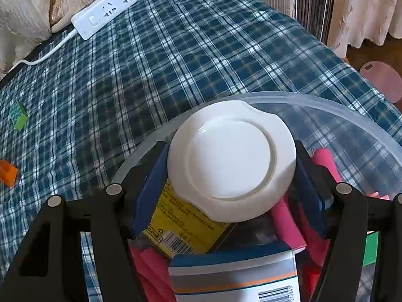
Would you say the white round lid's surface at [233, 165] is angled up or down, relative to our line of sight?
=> Up.
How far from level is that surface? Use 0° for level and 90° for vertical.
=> 3 deg.
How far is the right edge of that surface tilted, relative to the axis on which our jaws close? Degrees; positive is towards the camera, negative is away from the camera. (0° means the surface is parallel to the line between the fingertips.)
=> 8
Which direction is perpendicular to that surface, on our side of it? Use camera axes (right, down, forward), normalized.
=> (-0.24, -0.36, -0.90)
